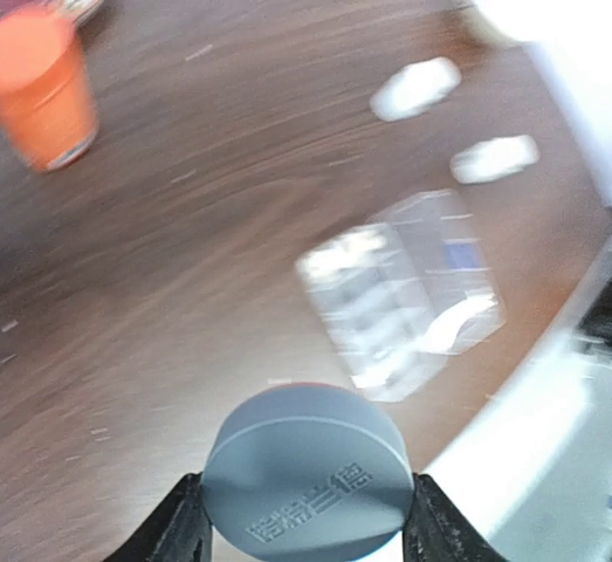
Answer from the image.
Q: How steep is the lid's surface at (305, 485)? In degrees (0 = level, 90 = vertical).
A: 27°
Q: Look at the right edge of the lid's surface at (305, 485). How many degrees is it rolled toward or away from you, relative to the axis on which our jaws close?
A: toward by 1°
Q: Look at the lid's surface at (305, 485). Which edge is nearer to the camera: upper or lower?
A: upper
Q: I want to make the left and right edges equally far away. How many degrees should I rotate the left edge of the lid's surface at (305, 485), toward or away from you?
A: turn it toward me by 1°
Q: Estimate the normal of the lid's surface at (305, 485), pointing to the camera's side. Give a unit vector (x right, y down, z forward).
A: (-0.02, 0.16, -0.99)
